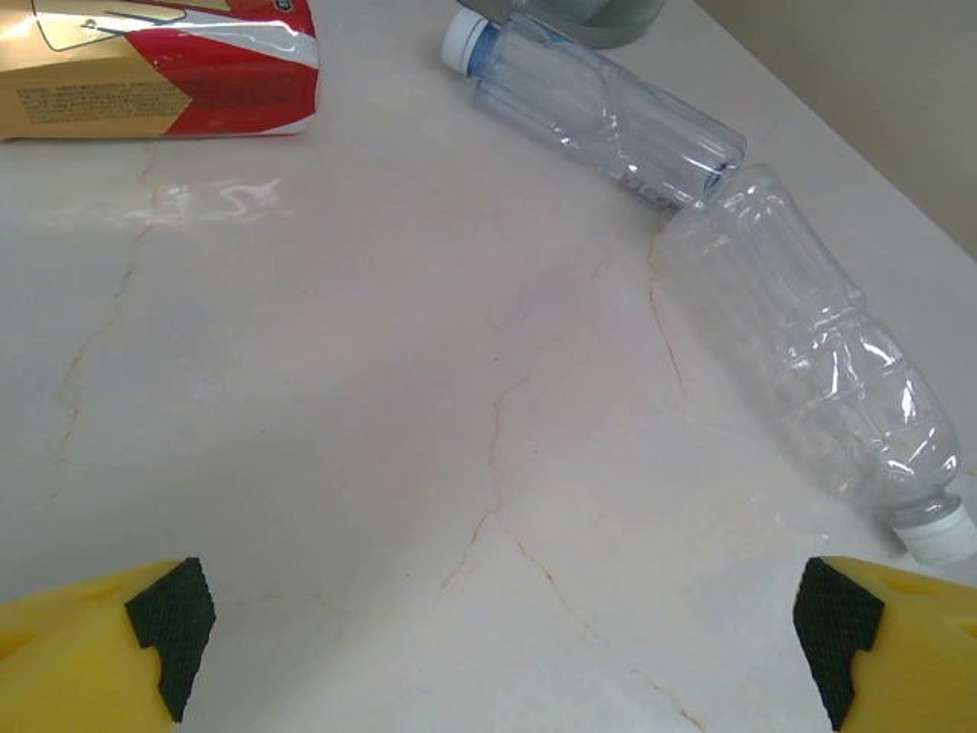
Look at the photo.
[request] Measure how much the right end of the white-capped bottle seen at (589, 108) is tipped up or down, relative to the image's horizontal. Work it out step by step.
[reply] Ends: right (723, 188); left (450, 25)
Result: Down by 31°
